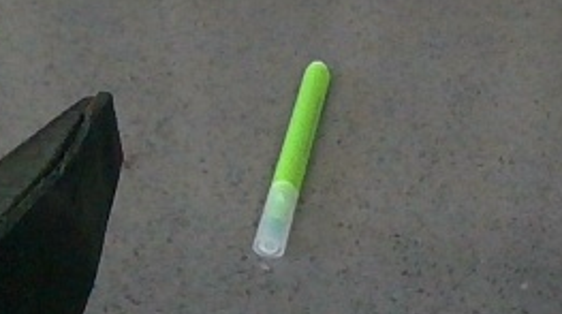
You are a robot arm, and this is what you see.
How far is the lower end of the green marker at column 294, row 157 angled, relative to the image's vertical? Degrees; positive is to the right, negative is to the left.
-15

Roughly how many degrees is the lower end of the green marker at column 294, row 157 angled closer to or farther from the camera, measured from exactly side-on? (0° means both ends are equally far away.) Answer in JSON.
{"direction": "closer", "degrees": 41}

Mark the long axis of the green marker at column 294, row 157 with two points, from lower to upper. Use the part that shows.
column 266, row 258 and column 320, row 62

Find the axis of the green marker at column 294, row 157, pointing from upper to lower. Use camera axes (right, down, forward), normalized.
(-0.21, 0.73, -0.65)

